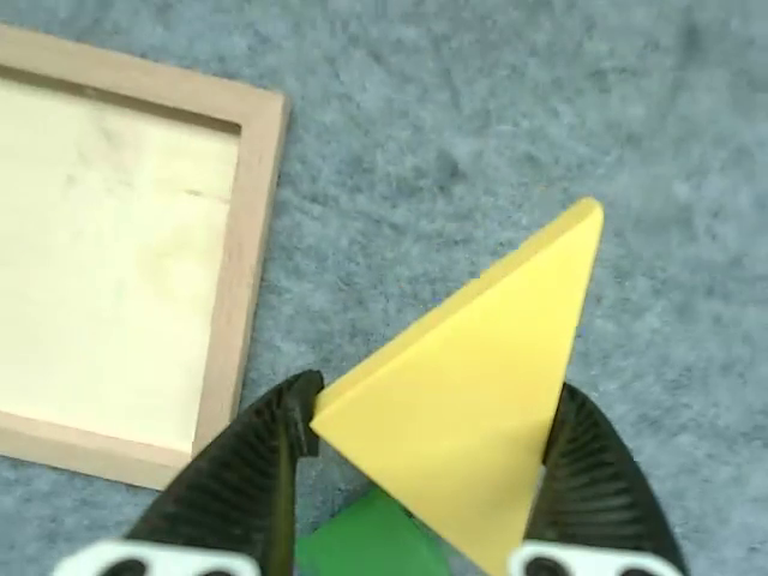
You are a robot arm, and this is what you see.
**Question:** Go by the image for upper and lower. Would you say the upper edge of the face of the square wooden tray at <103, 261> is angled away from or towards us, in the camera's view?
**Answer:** towards

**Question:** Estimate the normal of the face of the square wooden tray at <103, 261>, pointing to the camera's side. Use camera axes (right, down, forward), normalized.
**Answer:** [-0.05, 0.24, -0.97]

